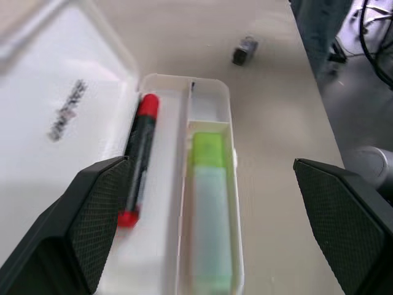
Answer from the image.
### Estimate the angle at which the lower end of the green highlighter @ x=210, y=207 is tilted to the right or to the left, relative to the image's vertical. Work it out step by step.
Ends: lower x=213, y=294; upper x=208, y=132
Result: right by 2°

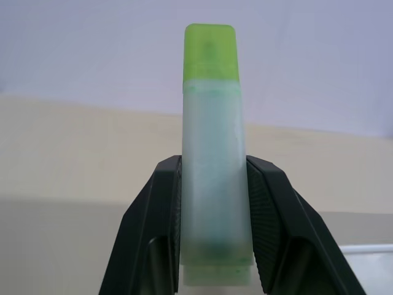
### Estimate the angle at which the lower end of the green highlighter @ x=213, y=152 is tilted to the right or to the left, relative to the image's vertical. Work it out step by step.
Ends: lower x=218, y=285; upper x=208, y=23
Result: right by 2°

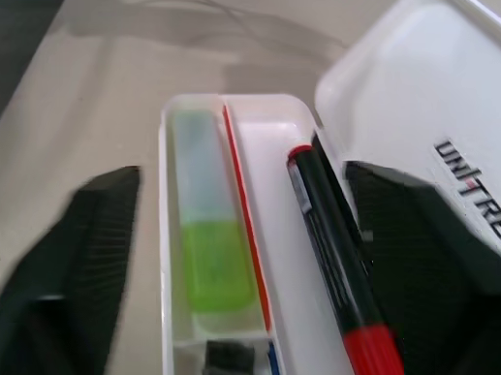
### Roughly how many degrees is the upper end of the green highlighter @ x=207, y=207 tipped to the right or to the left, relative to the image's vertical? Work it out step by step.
Ends: upper x=194, y=108; lower x=221, y=313
Result: left by 7°

